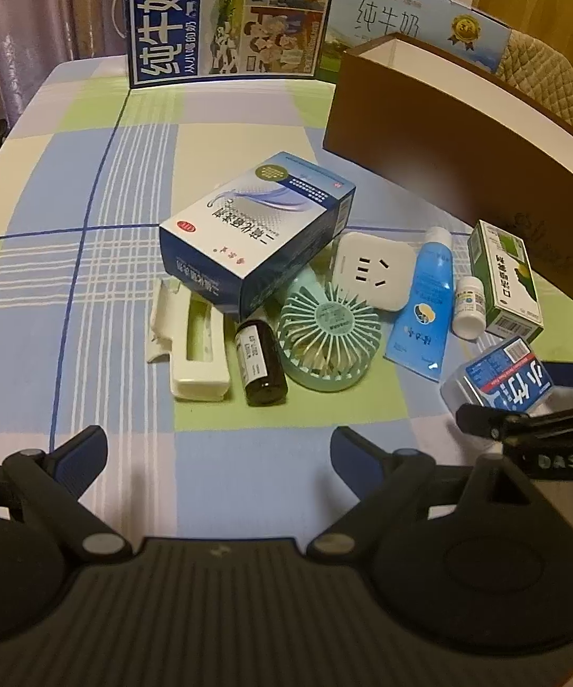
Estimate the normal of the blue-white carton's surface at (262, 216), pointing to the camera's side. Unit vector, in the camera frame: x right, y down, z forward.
x=0.12, y=-0.54, z=-0.83
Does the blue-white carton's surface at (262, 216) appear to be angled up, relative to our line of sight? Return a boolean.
True
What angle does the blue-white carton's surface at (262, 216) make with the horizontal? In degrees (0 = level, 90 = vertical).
4 deg
